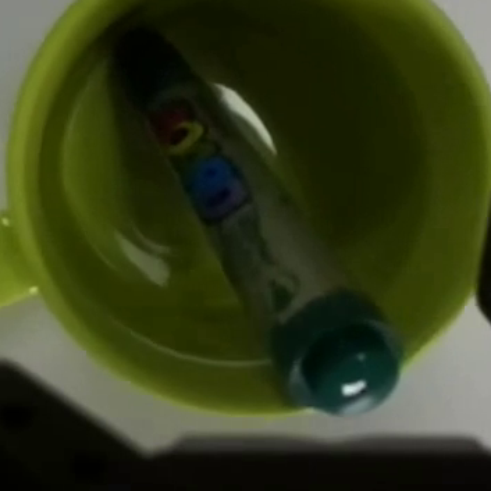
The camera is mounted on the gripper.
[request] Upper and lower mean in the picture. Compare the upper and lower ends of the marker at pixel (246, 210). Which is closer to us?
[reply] the lower end
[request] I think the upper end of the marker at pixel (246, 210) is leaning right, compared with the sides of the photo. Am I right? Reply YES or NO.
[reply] NO
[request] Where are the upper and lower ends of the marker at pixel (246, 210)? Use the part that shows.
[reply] (128, 32) and (376, 406)
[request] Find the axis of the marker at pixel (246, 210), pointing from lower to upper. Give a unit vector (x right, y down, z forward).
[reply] (-0.37, -0.60, 0.71)
